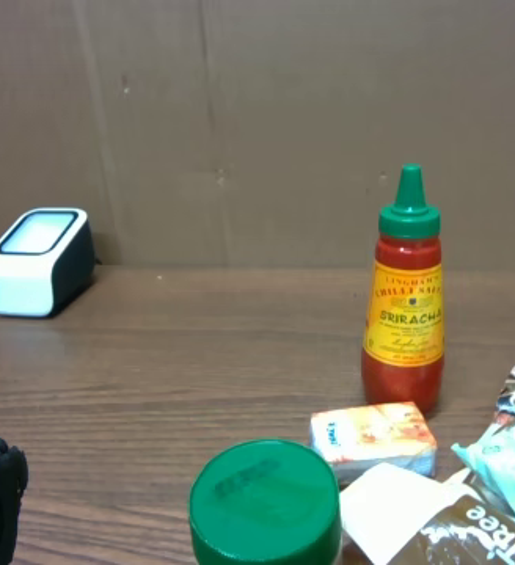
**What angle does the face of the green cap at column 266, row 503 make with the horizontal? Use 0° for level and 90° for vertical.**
2 degrees

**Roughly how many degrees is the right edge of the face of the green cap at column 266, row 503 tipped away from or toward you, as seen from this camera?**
toward by 3 degrees

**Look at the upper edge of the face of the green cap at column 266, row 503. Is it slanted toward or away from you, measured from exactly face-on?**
away

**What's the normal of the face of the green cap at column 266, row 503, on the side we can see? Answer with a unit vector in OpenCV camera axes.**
[-0.04, -0.90, -0.44]

